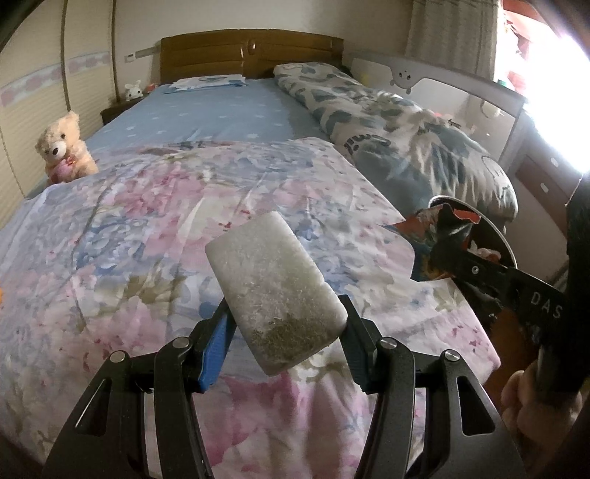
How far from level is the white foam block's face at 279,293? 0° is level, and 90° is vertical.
13°.
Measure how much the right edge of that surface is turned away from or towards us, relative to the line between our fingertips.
4° towards.
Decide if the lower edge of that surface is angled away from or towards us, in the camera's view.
Towards.
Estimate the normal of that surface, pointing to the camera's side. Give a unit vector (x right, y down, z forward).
x=-0.01, y=-0.54, z=-0.84
